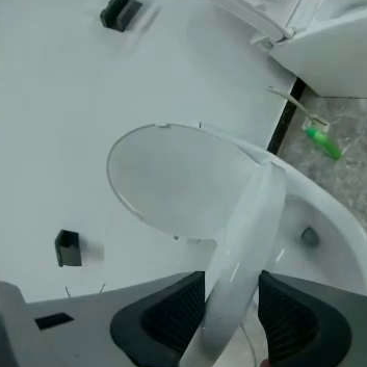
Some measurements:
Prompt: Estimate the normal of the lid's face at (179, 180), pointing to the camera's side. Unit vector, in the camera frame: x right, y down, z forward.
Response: [-0.09, 0.35, -0.93]

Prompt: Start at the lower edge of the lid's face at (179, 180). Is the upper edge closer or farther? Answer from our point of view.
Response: Closer

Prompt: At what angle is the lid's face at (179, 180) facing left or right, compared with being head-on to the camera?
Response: Left by 7 degrees

